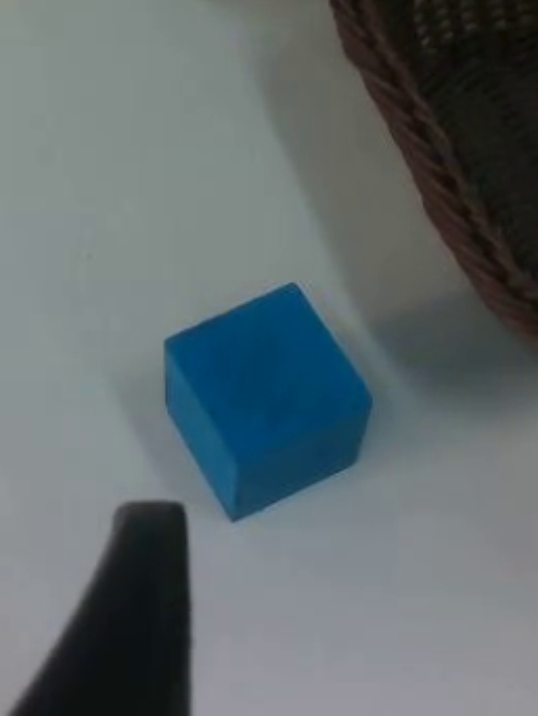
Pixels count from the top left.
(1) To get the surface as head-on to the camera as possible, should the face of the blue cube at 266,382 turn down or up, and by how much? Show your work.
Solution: Normal (right, down, forward): [0.05, -0.46, -0.89]
Result: turn it 26° down
